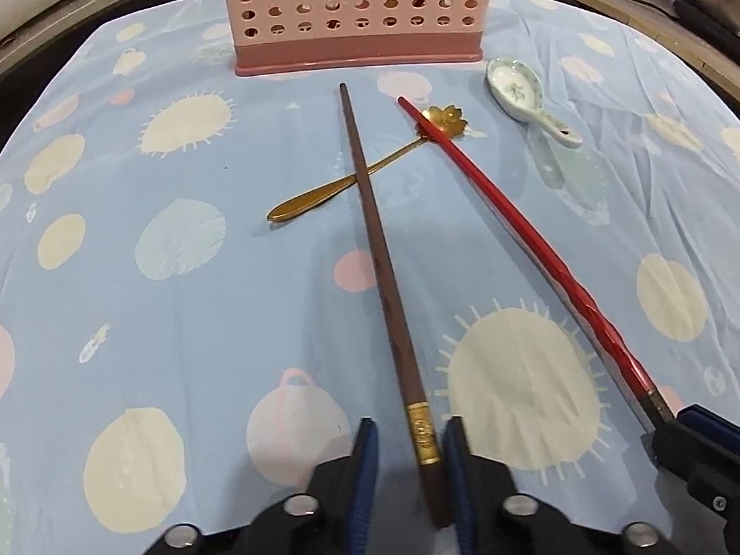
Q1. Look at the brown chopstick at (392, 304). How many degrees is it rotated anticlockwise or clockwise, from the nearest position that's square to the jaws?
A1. 17° anticlockwise

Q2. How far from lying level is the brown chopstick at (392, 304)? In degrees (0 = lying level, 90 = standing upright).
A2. 1°

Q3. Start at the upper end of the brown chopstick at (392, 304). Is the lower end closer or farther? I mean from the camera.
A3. Closer

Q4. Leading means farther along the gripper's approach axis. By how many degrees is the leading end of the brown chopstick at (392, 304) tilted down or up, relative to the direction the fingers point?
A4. 48° up

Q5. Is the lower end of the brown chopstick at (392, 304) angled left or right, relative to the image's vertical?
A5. Right

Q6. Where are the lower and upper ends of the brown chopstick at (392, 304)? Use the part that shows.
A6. (446, 526) and (342, 83)

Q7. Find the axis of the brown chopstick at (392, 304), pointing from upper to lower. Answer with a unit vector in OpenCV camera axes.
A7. [0.17, 0.81, -0.56]

